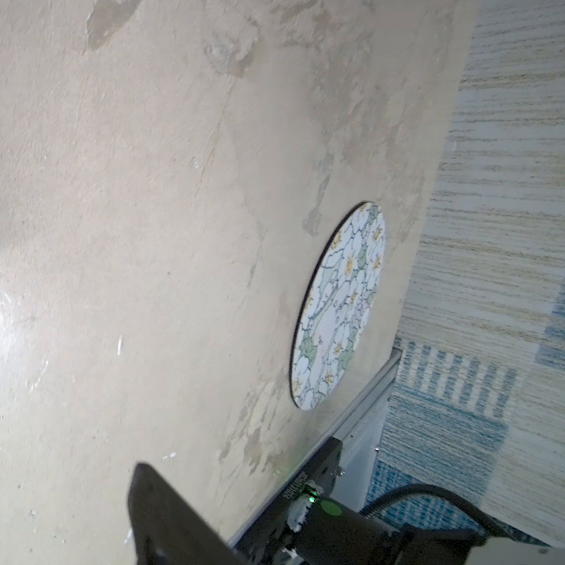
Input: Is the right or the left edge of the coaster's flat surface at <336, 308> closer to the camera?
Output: Left.
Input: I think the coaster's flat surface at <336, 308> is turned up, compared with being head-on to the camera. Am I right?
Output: No.
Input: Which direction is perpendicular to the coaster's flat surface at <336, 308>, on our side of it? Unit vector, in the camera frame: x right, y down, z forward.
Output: (0.91, 0.25, -0.33)
